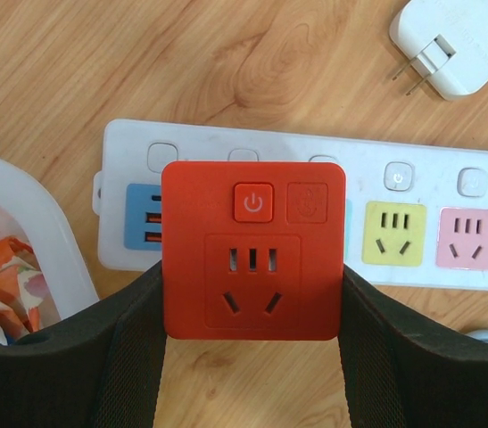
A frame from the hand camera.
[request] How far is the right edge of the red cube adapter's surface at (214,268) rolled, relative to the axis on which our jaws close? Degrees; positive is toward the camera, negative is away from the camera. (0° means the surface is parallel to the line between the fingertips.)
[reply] 0
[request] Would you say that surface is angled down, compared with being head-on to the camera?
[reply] yep
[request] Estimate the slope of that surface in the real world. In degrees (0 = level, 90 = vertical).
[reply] 5 deg
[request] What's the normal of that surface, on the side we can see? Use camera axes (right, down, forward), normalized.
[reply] x=-0.04, y=0.08, z=-1.00
